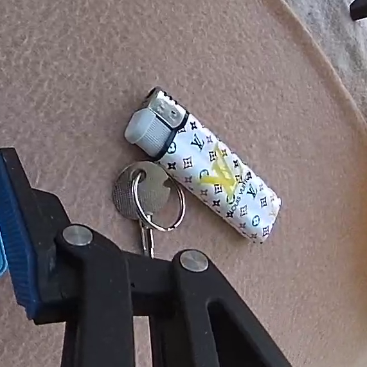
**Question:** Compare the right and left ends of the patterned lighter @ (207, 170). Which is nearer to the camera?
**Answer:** the left end

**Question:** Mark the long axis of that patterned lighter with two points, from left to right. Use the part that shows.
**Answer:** (139, 106) and (269, 235)

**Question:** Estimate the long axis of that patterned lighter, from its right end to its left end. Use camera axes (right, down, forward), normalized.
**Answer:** [-0.67, -0.59, -0.45]

